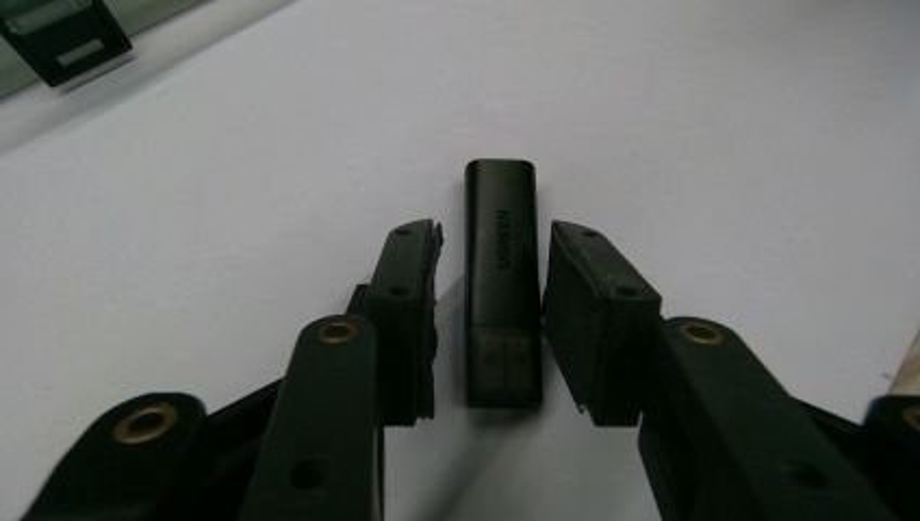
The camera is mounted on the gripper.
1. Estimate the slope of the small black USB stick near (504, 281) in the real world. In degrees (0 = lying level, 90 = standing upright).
3 degrees
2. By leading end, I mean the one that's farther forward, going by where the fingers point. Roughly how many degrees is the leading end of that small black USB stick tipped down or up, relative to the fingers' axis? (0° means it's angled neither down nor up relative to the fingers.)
up by 47 degrees
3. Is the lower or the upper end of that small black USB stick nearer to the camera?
the lower end
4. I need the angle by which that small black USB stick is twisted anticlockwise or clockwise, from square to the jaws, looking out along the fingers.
clockwise by 3 degrees
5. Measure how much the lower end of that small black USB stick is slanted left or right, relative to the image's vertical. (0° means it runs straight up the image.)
0 degrees
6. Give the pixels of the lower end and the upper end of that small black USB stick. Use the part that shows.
(504, 407) and (503, 158)
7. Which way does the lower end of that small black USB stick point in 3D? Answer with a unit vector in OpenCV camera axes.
[-0.04, 0.90, -0.44]
